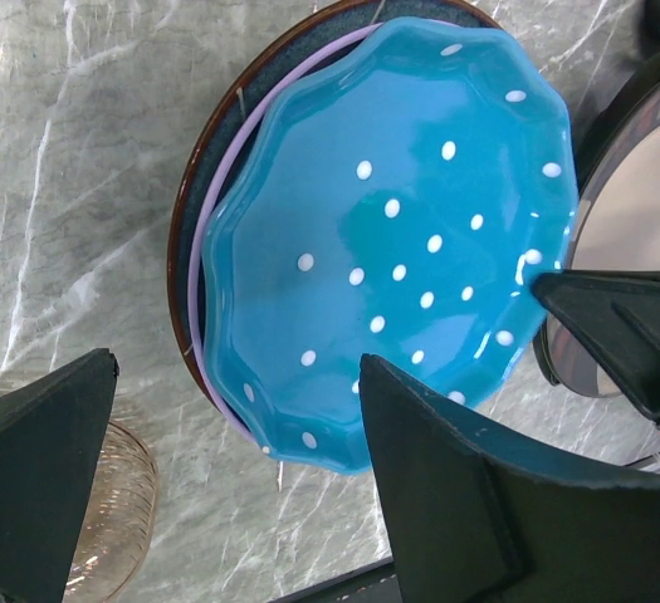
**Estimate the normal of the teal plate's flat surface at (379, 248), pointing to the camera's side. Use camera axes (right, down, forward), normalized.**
[0.55, 0.34, -0.76]

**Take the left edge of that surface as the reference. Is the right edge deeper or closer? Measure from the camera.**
deeper

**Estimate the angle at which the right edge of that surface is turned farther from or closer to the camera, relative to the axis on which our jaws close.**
26° farther from the camera

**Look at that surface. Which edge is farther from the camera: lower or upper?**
the lower edge

